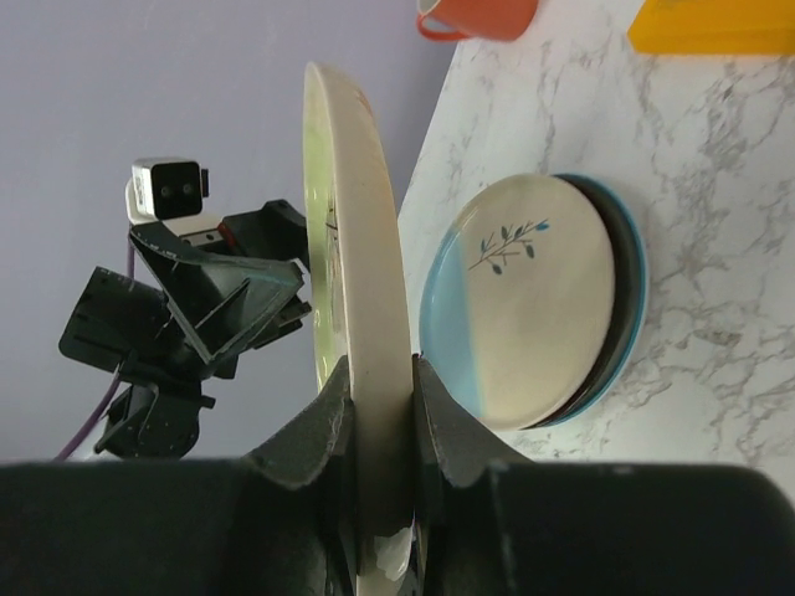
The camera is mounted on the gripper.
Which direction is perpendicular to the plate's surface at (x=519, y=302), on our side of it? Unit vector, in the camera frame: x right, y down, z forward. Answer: [-0.84, -0.18, -0.52]
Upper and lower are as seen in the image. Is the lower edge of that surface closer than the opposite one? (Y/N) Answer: Y
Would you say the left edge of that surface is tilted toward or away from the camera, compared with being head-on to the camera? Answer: away from the camera
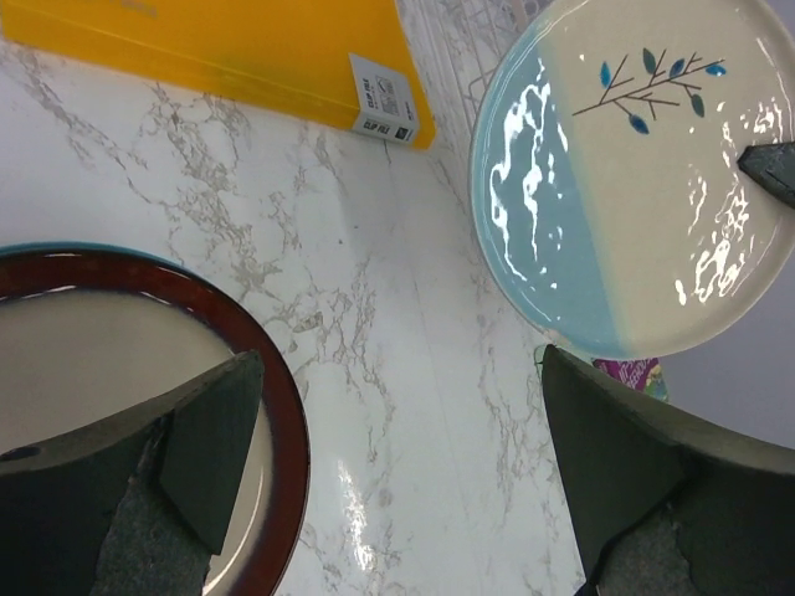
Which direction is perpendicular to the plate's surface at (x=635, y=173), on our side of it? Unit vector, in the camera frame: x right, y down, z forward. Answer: [0.16, 0.15, -0.98]
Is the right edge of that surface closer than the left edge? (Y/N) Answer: N
